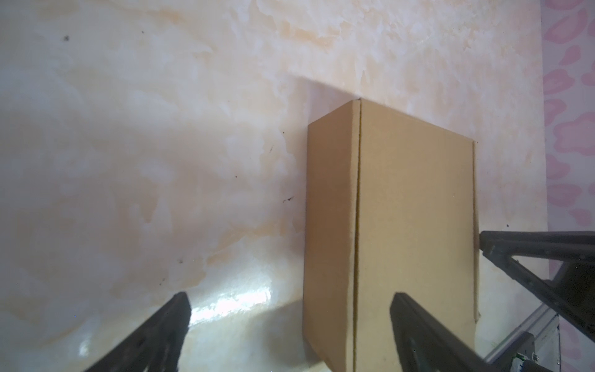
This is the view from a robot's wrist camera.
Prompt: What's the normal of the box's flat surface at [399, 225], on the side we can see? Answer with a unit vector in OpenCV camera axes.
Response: x=0.50, y=-0.01, z=-0.87

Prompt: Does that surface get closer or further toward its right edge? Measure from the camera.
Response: further

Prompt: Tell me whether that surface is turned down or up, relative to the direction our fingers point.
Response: up

